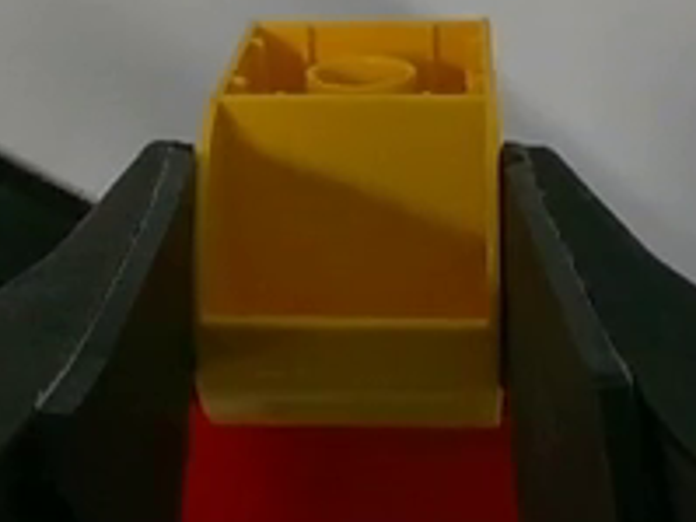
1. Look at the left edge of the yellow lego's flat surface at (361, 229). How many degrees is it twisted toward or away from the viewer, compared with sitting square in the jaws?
away by 3 degrees
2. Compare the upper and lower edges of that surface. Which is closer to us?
lower
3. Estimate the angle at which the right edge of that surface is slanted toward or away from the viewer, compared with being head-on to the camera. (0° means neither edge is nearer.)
toward by 4 degrees
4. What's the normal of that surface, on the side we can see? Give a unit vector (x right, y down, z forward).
x=-0.07, y=-0.14, z=-0.99
